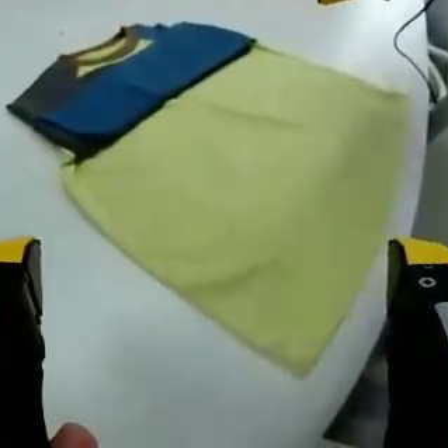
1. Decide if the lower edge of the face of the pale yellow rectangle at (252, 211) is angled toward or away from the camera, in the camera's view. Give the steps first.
Normal (right, down, forward): x=0.08, y=-0.52, z=-0.85
Result: toward the camera
